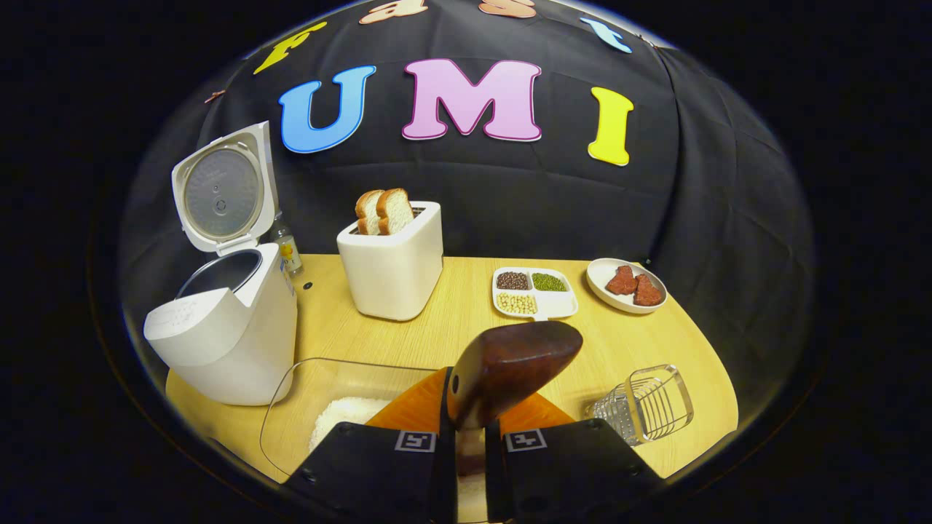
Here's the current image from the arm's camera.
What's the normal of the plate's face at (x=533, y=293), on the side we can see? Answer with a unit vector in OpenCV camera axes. [0.00, -0.86, -0.51]
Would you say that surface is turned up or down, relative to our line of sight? Up.
